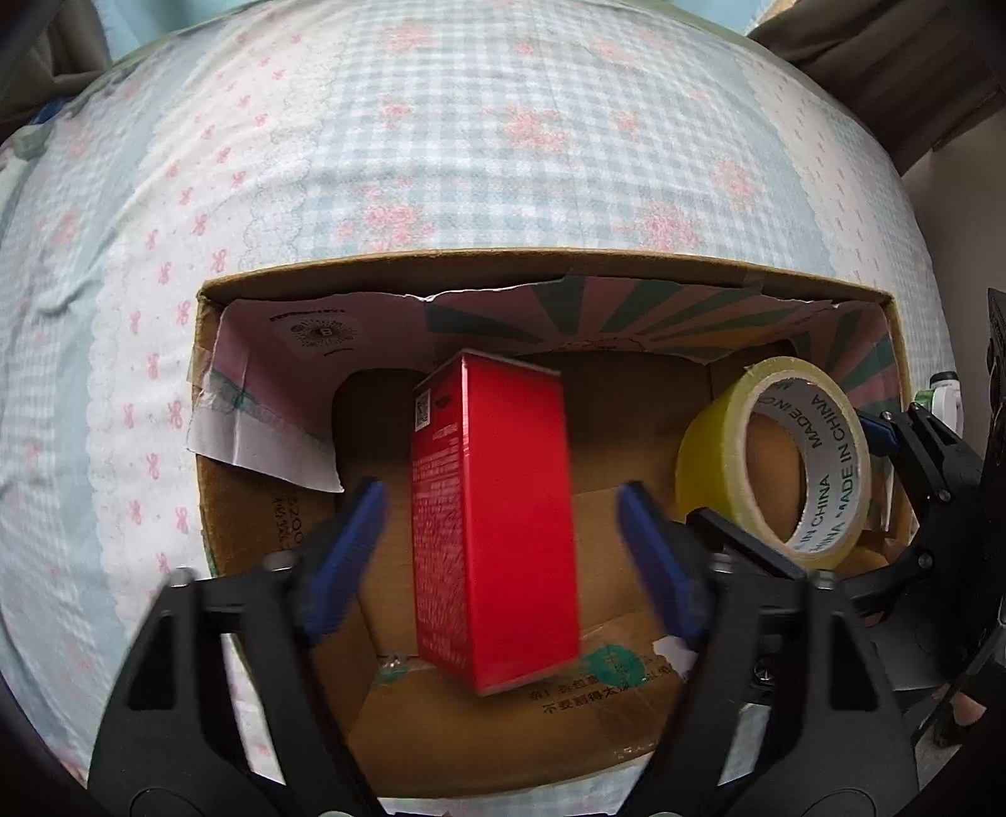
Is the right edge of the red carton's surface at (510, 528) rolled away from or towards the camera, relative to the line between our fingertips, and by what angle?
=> away by 16°
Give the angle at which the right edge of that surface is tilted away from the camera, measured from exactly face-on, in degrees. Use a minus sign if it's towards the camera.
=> 18
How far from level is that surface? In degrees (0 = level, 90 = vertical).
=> 14°
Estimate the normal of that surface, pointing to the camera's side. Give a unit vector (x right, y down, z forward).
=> (0.29, -0.23, -0.93)
